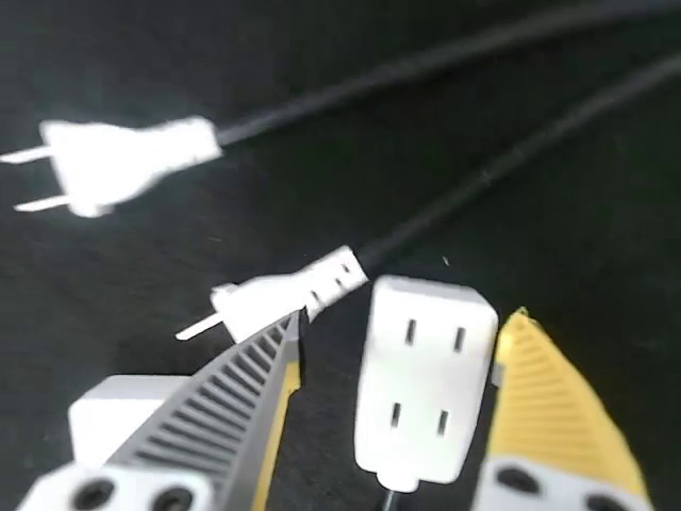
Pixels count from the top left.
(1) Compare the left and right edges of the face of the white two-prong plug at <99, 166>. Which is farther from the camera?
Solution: left
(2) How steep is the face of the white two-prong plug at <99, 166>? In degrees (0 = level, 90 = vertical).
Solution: 4 degrees
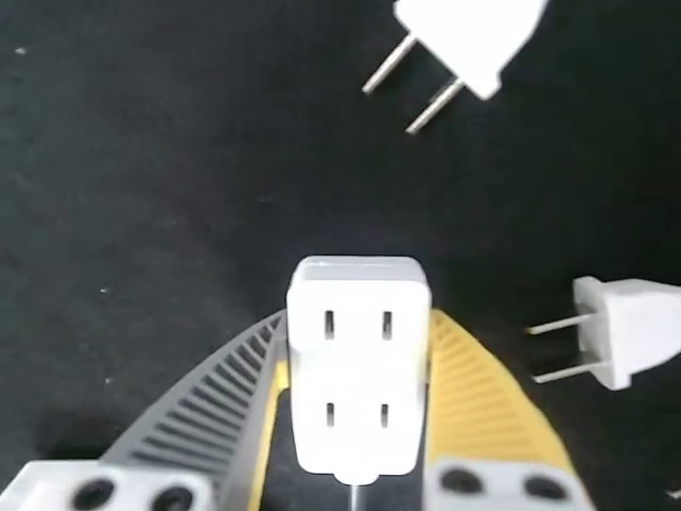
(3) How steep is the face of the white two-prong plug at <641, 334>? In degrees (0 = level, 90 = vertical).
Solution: 4 degrees
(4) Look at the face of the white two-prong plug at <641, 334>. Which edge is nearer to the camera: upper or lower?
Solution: upper
